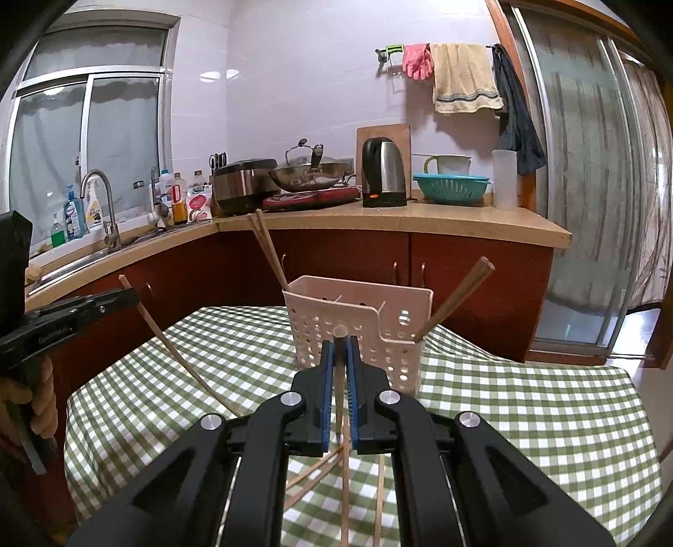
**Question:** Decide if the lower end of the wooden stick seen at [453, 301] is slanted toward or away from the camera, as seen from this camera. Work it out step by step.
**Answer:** Ends: lower [414, 340]; upper [489, 261]
Axis, upper to lower (right, down, forward): [-0.22, 0.63, 0.74]
Result: away

